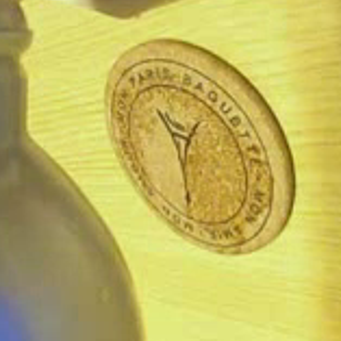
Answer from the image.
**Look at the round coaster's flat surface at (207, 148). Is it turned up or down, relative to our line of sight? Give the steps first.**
Normal (right, down, forward): [-0.70, 0.42, -0.58]
Result: Down

